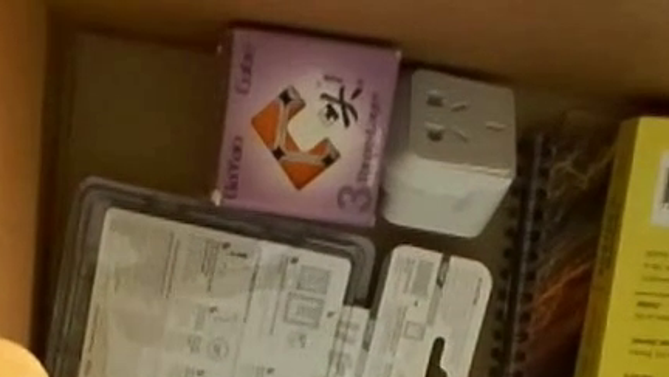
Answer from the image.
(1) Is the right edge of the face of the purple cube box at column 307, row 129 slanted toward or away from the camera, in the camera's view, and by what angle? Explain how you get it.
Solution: Normal (right, down, forward): (0.14, 0.04, -0.99)
Result: 7° away from the camera
